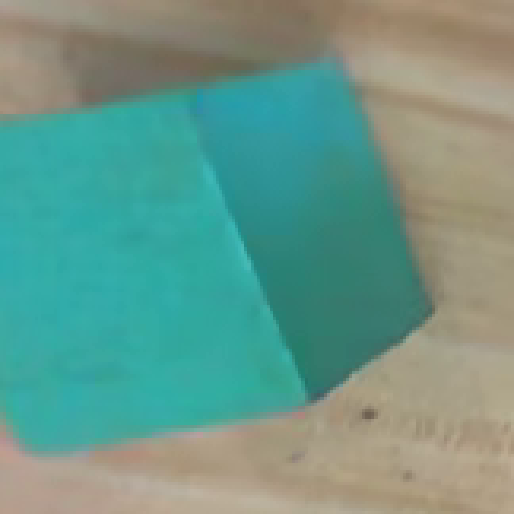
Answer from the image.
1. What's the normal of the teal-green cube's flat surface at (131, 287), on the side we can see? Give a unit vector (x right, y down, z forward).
x=-0.46, y=0.25, z=-0.85
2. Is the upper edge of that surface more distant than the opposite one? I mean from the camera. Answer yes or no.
no
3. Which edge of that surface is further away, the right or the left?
left
